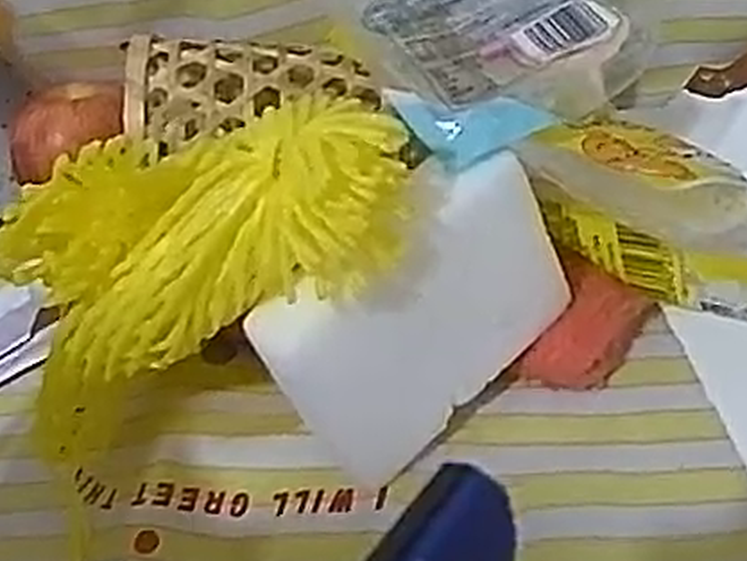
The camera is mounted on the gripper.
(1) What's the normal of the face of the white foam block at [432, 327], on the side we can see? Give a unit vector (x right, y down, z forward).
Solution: x=0.48, y=0.36, z=-0.80
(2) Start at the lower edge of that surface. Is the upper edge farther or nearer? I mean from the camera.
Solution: nearer
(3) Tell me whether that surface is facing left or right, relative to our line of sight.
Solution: right
